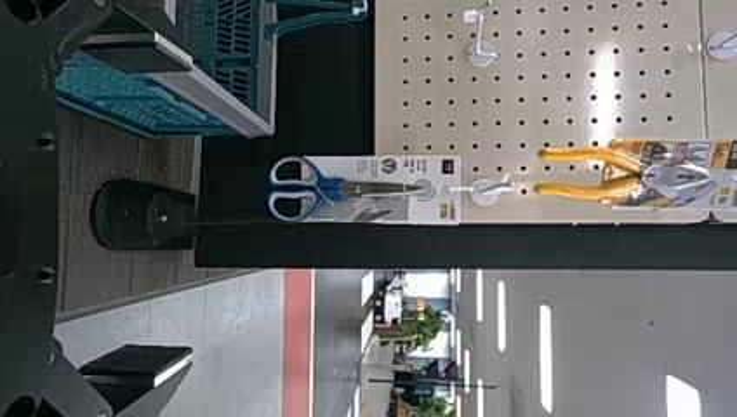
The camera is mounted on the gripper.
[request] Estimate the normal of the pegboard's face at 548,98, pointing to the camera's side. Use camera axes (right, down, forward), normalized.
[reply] [-0.12, -0.07, -0.99]
